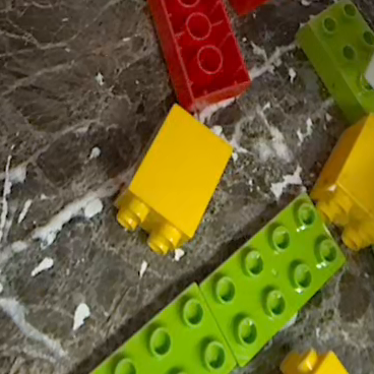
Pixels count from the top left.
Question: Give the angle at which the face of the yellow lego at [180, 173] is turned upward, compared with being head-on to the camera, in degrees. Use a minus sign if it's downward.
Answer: 12

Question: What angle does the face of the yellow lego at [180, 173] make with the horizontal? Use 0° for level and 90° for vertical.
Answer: 0 degrees

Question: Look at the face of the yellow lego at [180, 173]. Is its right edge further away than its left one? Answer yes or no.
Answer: Yes

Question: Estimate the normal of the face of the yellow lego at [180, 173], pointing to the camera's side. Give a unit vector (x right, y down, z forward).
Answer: [0.27, -0.19, -0.94]

